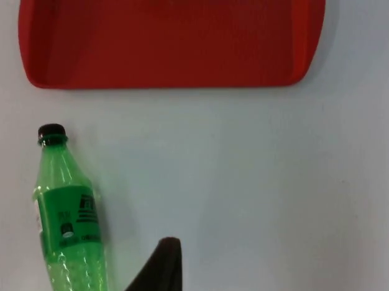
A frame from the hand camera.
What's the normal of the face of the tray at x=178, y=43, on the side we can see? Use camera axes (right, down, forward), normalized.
x=-0.14, y=-0.35, z=-0.93
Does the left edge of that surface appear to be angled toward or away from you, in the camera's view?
away
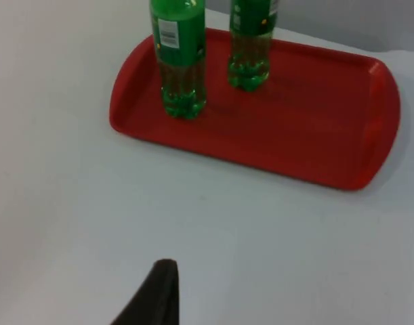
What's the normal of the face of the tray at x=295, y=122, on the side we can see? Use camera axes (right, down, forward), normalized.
x=-0.01, y=-0.62, z=-0.78
